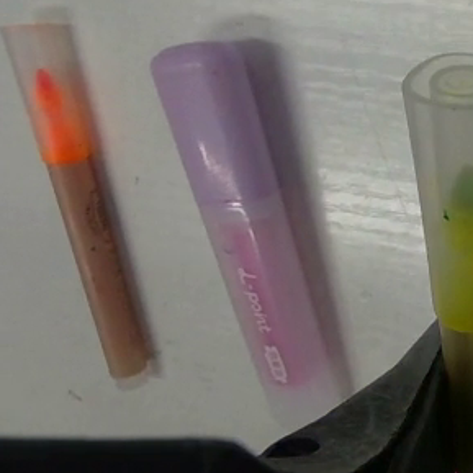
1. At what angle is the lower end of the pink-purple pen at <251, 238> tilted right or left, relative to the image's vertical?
17° right
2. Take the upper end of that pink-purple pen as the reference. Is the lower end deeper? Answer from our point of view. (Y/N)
Y
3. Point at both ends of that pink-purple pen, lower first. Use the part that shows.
<308, 421> and <191, 43>
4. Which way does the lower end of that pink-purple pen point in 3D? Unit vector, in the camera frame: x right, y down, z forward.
(0.27, 0.92, 0.30)
